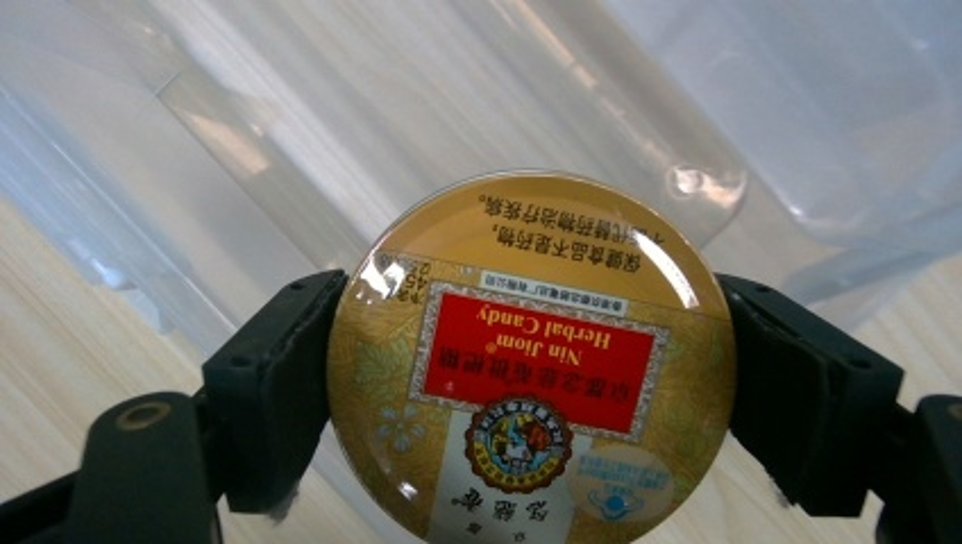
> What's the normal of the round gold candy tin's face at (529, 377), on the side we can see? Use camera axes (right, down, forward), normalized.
[0.00, 0.13, -0.99]
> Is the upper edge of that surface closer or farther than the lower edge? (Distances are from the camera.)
closer
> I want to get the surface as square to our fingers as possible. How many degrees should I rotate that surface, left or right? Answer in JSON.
{"turn": "none", "degrees": 0}
